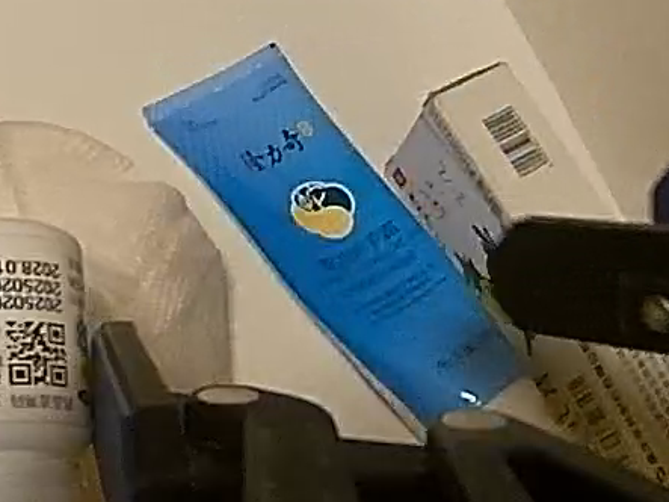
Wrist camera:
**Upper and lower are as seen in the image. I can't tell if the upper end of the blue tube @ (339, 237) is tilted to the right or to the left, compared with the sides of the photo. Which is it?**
To the left

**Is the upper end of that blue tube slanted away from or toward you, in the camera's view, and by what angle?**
Away from me by 20°

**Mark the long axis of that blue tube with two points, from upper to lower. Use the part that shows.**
(194, 64) and (479, 412)

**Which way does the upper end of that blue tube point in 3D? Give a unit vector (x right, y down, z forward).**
x=-0.60, y=-0.73, z=0.32

